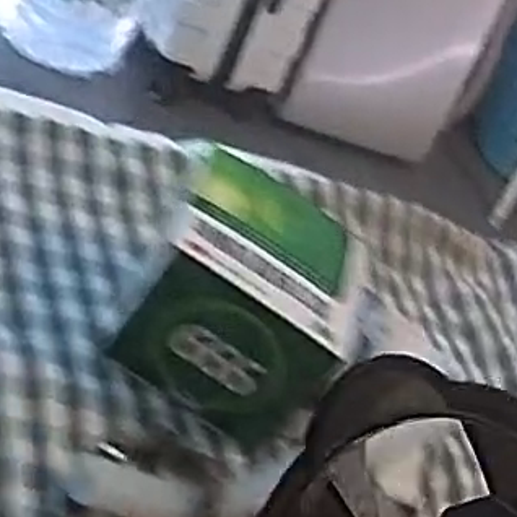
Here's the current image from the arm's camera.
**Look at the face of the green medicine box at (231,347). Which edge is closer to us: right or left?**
right

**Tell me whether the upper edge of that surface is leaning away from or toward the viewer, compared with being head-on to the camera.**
toward

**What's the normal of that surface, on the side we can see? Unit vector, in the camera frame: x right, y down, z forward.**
x=-0.18, y=0.59, z=-0.78

